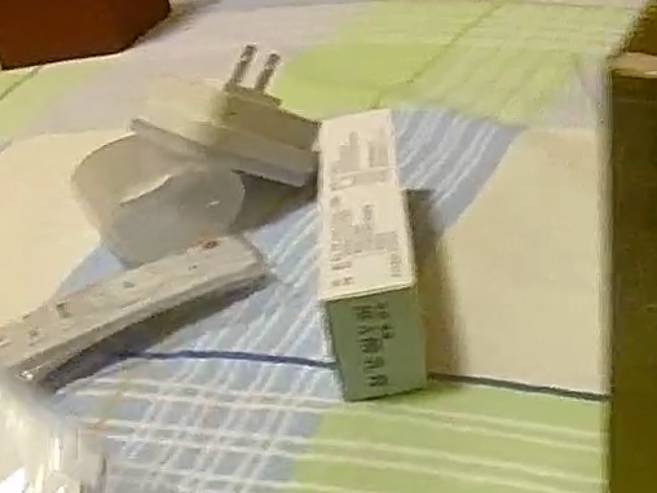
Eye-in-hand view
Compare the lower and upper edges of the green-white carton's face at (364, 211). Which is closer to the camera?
the lower edge

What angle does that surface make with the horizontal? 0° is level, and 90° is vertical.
1°

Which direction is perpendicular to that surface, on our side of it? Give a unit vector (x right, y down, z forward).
x=-0.20, y=-0.84, z=-0.51

